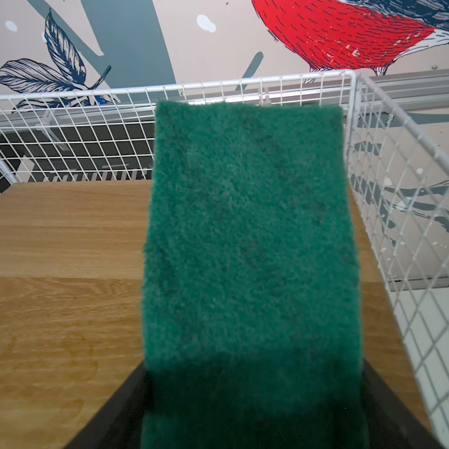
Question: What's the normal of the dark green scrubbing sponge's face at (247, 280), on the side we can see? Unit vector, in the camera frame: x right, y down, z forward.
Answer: [-0.05, -0.14, -0.99]

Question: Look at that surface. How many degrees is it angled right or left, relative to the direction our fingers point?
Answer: 4° right

